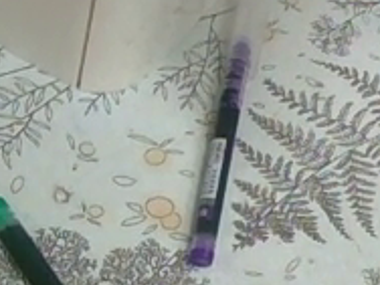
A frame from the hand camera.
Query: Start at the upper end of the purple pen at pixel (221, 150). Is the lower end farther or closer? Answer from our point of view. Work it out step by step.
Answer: Ends: lower (198, 266); upper (244, 35)
Axis, upper to lower (right, down, forward): [-0.18, 0.84, -0.51]
Result: closer
